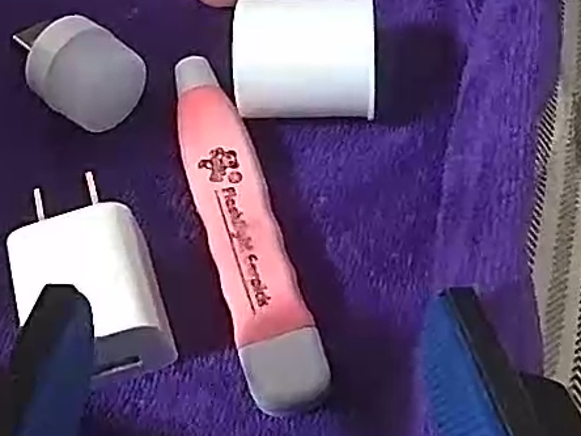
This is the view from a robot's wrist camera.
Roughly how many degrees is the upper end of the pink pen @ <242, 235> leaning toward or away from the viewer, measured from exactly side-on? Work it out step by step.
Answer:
Ends: upper <190, 57>; lower <295, 412>
Axis, lower to upper (right, down, forward): (-0.28, -0.84, 0.46)
Result: Away from the viewer by 29°
